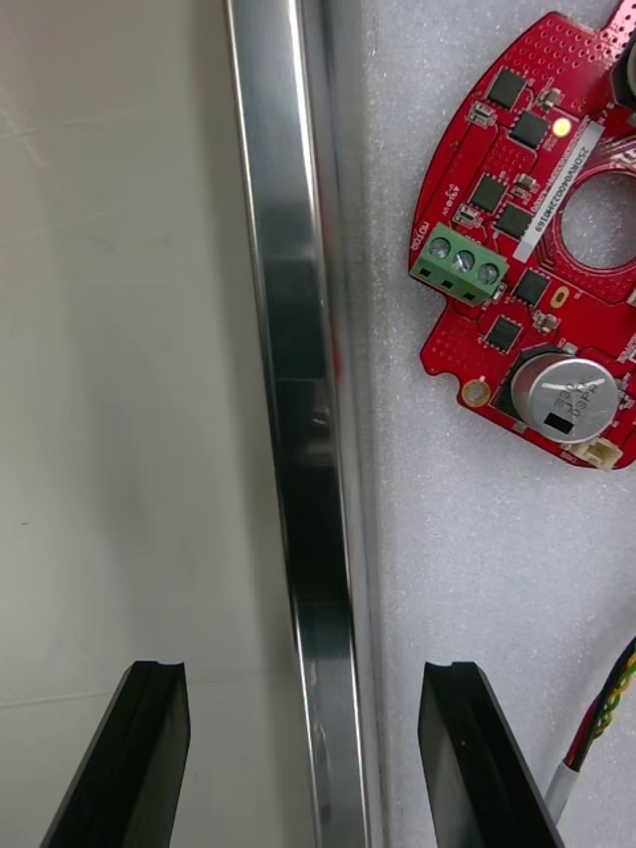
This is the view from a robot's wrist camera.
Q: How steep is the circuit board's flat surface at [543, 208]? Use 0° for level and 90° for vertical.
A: 7°
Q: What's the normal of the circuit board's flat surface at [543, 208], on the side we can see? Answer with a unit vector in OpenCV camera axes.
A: x=-0.10, y=0.22, z=-0.97
